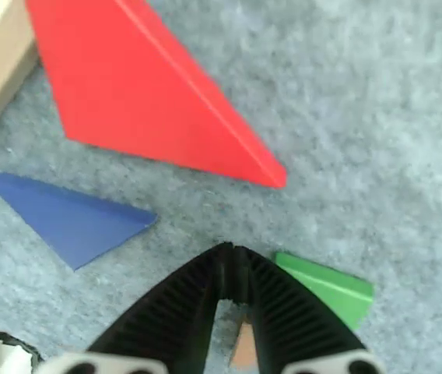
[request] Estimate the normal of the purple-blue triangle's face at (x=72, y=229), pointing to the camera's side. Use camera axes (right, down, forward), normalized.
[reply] [-0.31, 0.46, -0.83]
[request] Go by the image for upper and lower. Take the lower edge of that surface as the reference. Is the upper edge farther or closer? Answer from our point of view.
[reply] Closer.
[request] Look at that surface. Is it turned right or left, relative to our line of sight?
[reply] Left.
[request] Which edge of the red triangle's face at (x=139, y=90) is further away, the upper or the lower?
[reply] Lower.
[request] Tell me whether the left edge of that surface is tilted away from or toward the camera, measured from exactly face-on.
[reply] Away.
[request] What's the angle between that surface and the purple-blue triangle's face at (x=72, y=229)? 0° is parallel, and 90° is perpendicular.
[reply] 13°.
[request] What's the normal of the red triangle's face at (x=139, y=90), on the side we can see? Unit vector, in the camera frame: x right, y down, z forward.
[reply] [-0.35, 0.62, -0.70]
